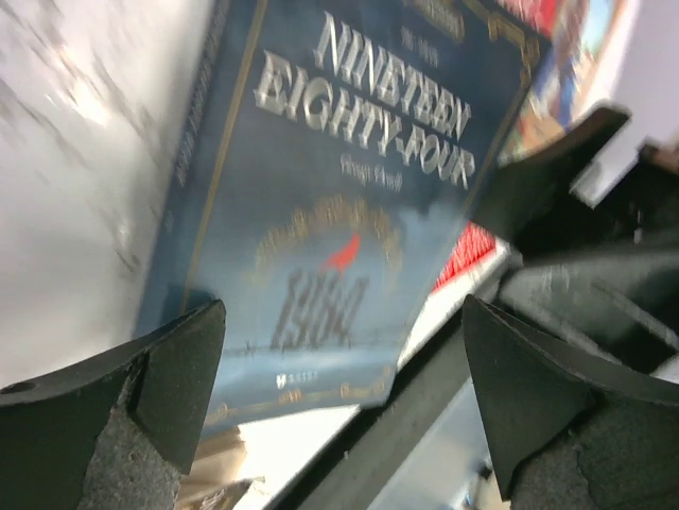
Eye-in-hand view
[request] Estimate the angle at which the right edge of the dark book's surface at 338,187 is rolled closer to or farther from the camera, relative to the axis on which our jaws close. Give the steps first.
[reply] Normal (right, down, forward): (0.58, 0.39, -0.71)
Line between the fingertips: (1.00, -0.01, -0.02)
Result: farther by 36 degrees
